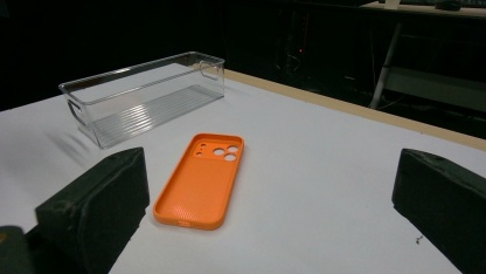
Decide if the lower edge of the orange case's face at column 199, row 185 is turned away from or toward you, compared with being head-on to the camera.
toward me
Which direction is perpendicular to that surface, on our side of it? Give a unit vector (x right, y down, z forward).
[0.00, -0.83, -0.55]
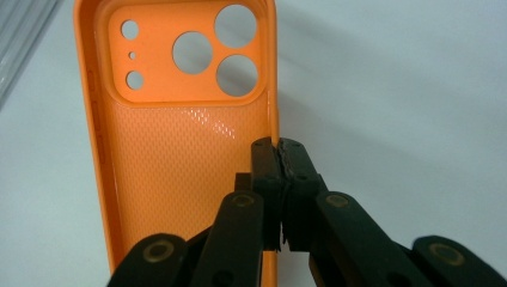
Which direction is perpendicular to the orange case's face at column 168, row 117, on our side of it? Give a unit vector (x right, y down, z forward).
[-0.03, 0.19, -0.98]
